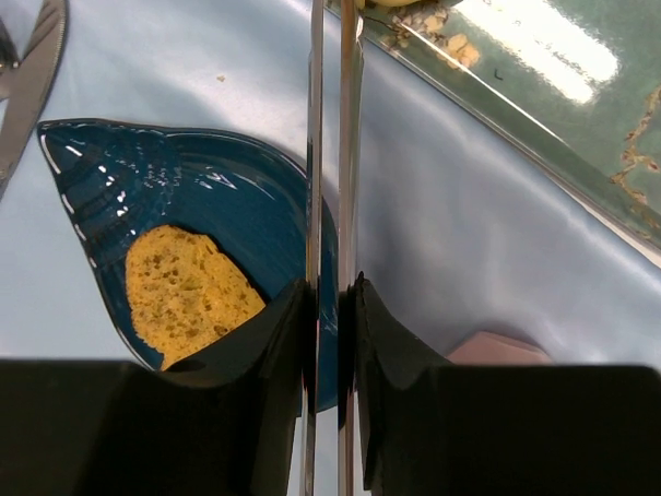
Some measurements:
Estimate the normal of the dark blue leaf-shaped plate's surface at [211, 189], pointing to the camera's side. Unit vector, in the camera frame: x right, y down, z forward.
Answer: x=-0.29, y=0.50, z=-0.82
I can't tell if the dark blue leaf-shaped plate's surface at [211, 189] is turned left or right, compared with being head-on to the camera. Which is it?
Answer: left
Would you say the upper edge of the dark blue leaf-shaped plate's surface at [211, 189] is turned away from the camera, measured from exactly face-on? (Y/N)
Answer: N
